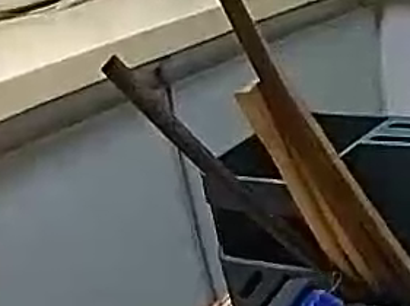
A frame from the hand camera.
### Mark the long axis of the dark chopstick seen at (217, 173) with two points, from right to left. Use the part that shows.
(333, 280) and (107, 60)

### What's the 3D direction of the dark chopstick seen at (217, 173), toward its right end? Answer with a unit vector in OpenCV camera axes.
(0.72, 0.67, 0.16)

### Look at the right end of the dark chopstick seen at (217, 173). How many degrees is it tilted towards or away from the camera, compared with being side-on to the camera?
11 deg away

